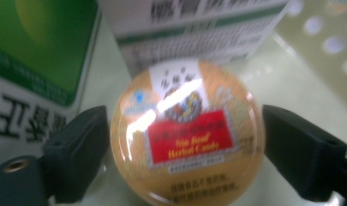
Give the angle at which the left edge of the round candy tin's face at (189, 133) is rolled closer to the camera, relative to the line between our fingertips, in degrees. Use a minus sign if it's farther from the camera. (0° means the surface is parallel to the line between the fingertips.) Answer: 0
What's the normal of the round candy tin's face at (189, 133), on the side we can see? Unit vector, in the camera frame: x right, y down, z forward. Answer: (0.05, -0.26, -0.96)
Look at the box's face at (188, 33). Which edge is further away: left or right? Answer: right
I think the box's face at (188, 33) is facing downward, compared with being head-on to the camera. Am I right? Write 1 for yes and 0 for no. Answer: 1
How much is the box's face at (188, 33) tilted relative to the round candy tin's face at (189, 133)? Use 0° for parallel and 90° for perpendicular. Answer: 87°
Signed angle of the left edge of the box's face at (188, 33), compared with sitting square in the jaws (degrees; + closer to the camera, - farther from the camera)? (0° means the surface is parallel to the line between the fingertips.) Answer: 14
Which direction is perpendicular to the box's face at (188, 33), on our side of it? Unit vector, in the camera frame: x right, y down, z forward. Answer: (0.25, 0.92, -0.29)
